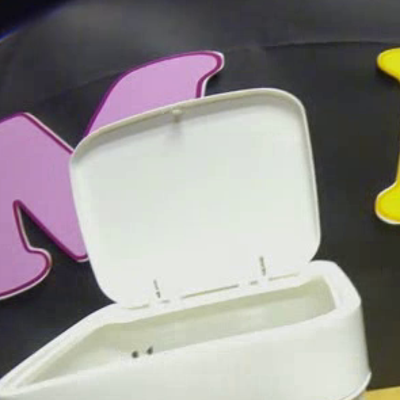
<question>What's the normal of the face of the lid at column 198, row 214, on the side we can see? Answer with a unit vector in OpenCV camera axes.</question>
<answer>x=-0.15, y=-0.02, z=-0.99</answer>
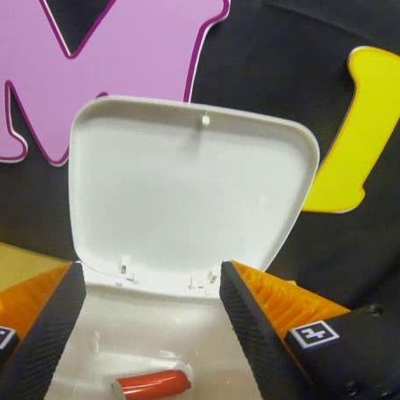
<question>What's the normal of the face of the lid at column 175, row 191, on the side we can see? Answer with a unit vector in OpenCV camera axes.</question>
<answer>x=0.09, y=0.54, z=-0.84</answer>
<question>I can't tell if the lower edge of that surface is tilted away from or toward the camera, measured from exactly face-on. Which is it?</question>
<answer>Away</answer>
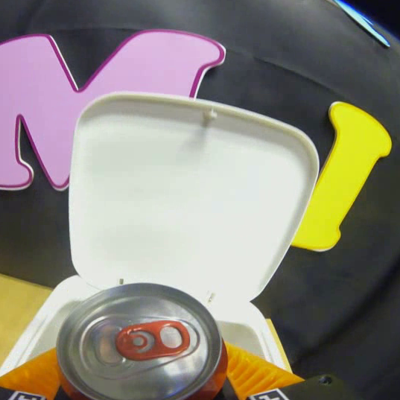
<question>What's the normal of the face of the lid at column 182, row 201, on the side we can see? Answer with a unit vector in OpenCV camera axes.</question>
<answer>x=0.14, y=0.31, z=-0.94</answer>
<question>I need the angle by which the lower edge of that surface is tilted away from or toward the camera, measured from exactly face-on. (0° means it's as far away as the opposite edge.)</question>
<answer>19 deg away</answer>
